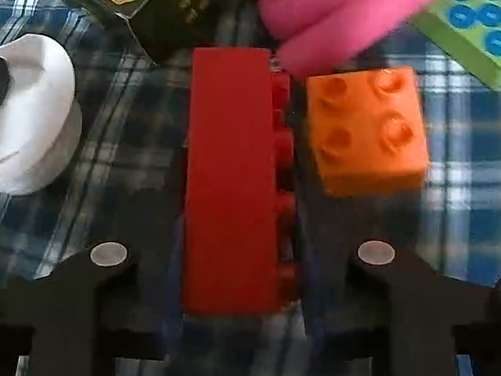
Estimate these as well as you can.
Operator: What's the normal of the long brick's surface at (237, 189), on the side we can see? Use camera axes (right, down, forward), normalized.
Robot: (-0.01, -0.31, -0.95)
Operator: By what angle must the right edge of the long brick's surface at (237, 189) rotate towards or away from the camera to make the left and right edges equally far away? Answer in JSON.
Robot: {"turn": "away", "degrees": 2}
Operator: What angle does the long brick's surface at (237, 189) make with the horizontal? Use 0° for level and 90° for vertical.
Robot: 12°.
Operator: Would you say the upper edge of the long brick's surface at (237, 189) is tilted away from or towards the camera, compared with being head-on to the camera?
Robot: Away.
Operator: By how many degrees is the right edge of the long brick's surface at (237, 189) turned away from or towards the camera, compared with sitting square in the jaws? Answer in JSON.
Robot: {"direction": "towards", "degrees": 1}
